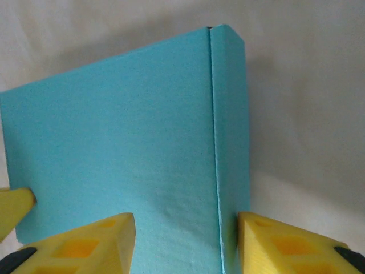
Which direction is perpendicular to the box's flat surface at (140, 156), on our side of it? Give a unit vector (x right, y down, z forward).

[-0.54, 0.10, -0.84]

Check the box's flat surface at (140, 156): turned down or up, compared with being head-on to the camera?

down

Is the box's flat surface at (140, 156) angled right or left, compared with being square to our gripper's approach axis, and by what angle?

left by 34 degrees

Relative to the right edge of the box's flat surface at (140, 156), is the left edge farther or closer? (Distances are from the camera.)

farther

